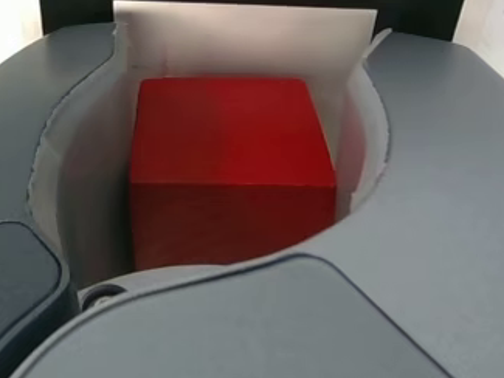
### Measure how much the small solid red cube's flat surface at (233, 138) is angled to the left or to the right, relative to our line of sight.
6 degrees to the right

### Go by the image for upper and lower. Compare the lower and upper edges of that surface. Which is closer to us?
the lower edge

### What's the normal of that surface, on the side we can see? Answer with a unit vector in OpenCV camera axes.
[0.09, -0.71, -0.70]

